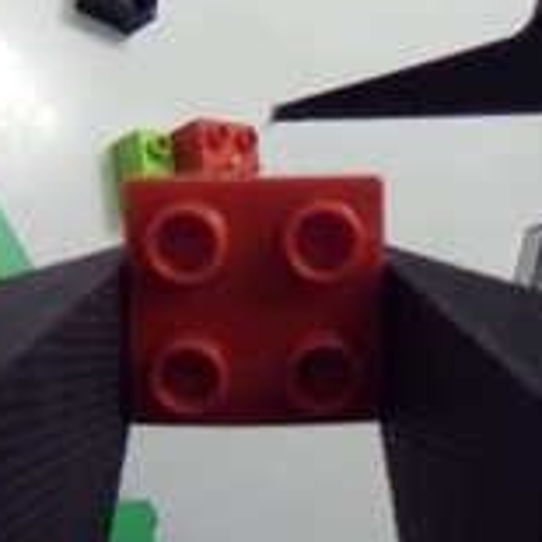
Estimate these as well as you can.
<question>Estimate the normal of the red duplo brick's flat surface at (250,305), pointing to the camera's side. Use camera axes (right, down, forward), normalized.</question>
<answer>[0.08, 0.12, -0.99]</answer>
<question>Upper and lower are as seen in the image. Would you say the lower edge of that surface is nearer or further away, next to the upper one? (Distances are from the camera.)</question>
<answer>further away</answer>
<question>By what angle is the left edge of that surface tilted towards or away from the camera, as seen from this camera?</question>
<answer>towards the camera by 3 degrees</answer>
